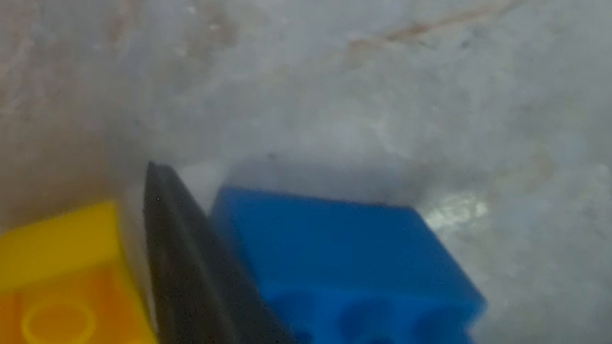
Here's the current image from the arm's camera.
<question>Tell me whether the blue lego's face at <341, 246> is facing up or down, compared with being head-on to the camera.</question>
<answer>Up.</answer>
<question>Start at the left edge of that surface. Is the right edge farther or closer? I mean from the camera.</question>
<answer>Farther.</answer>
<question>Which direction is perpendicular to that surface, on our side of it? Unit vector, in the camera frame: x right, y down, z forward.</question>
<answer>[0.43, -0.65, -0.63]</answer>
